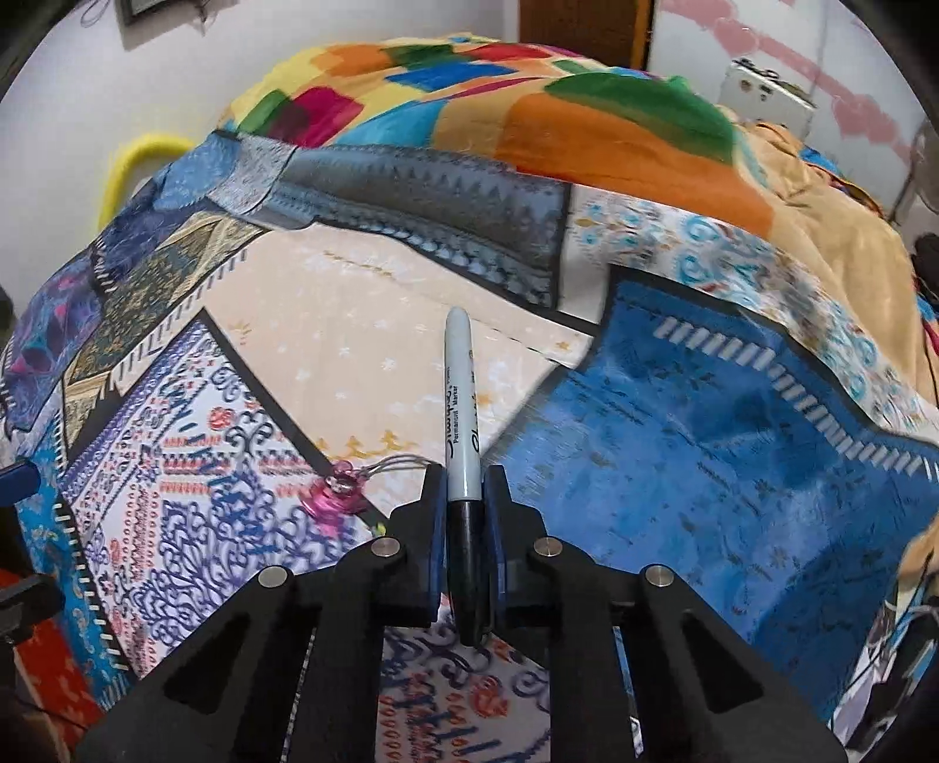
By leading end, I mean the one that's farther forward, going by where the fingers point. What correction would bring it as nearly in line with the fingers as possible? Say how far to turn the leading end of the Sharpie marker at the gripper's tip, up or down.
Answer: turn it down by 42 degrees
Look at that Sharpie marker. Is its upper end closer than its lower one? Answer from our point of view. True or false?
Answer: false
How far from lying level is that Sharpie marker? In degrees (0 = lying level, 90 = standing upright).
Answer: 4 degrees
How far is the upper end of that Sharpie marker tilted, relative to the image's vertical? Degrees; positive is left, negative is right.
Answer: 2
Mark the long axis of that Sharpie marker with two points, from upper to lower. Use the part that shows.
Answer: (456, 307) and (470, 646)
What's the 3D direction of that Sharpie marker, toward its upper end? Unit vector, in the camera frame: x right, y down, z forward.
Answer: (-0.05, -0.82, 0.56)
